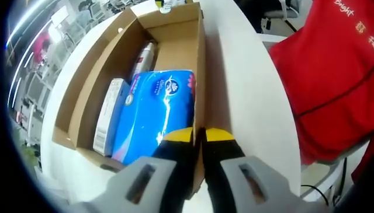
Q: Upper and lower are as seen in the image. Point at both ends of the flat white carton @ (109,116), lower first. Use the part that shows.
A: (102,155) and (121,77)
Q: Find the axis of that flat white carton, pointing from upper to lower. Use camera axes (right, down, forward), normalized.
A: [-0.05, 0.93, -0.35]
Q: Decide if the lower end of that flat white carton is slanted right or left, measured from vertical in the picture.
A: left
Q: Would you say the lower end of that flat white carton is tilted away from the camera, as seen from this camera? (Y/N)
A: N
